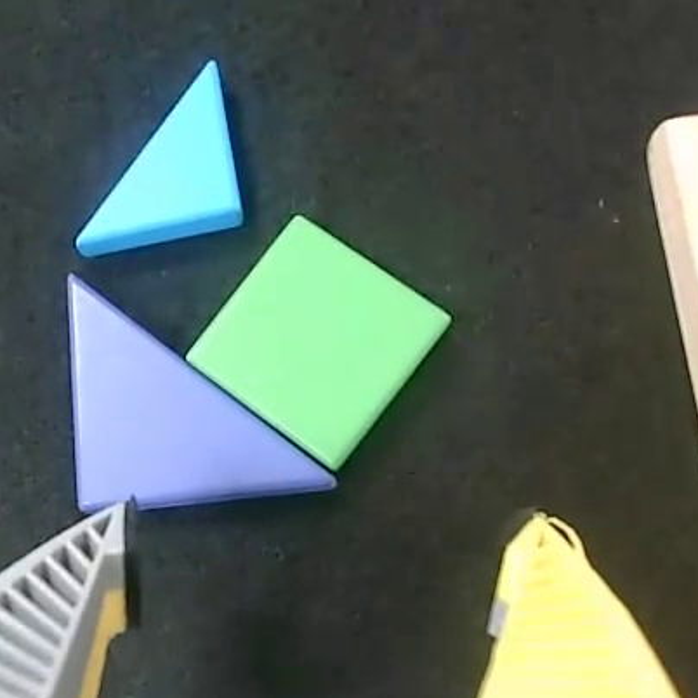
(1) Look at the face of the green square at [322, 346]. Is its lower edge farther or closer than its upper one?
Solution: Closer.
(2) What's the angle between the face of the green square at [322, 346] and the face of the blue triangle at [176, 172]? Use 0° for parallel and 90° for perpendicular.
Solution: 1 degree.
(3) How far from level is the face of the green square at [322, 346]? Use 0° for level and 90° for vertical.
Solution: 1 degree.
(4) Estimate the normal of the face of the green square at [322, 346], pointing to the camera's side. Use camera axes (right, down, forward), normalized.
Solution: (0.03, -0.28, -0.96)
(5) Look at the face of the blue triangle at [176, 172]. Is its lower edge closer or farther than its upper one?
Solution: Closer.
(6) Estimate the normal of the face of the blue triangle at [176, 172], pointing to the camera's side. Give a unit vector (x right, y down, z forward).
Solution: (0.01, -0.29, -0.96)
